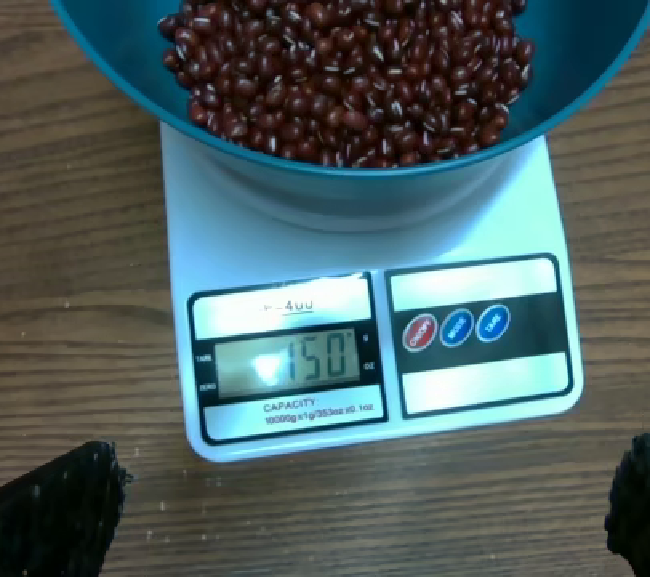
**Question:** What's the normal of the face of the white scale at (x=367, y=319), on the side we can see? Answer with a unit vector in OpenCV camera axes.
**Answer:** x=-0.01, y=-0.08, z=-1.00

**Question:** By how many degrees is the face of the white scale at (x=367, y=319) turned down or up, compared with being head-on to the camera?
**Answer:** 1 degree up.

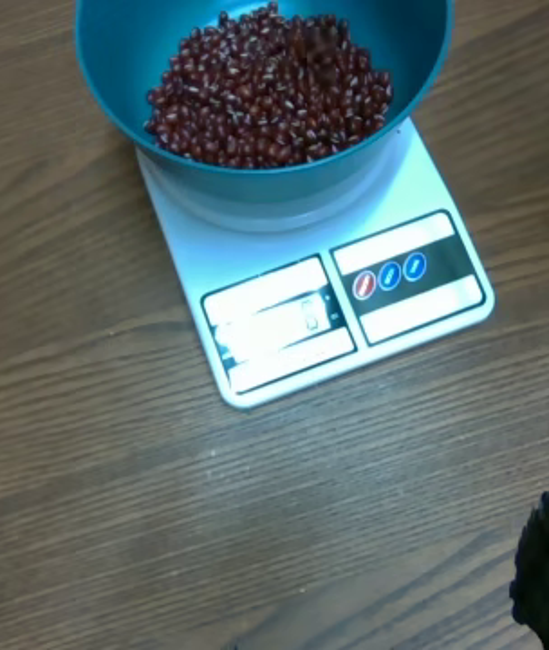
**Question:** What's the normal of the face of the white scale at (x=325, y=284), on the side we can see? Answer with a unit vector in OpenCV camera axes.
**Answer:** x=0.02, y=-0.18, z=-0.98

